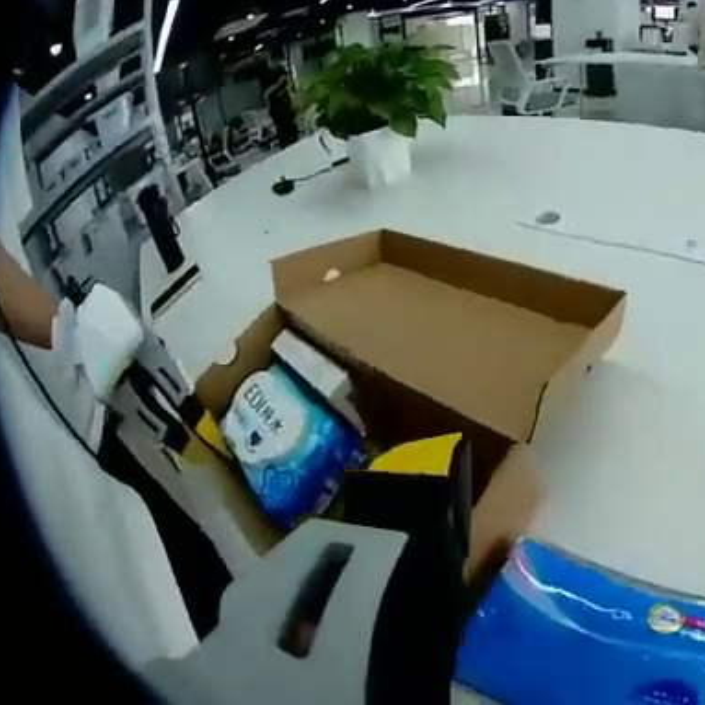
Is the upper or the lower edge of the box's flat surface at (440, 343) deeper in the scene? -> upper
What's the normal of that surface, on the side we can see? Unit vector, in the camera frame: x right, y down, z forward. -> [-0.13, -0.86, -0.50]
